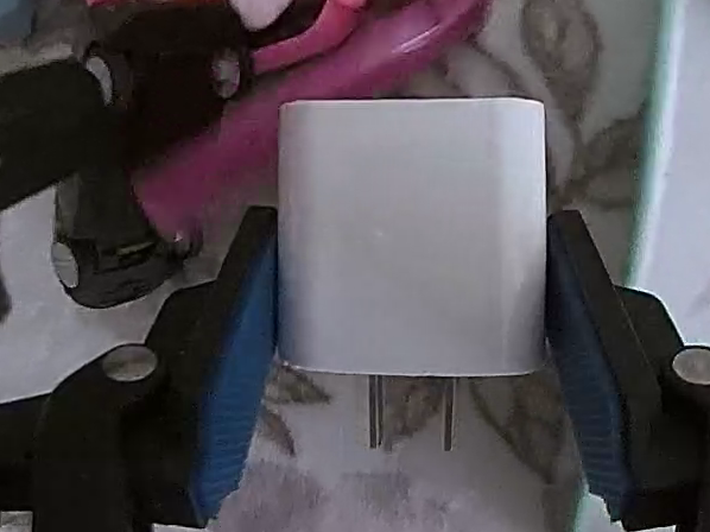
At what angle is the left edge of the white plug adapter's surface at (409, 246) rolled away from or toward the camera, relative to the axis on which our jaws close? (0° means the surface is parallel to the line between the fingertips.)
Away from the camera by 3 degrees.
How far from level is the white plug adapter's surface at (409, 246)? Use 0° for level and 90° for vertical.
10 degrees.
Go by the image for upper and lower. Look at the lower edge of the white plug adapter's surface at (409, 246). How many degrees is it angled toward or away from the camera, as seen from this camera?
Away from the camera by 5 degrees.
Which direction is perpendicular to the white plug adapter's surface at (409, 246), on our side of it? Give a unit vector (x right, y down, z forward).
[-0.11, 0.12, -0.99]
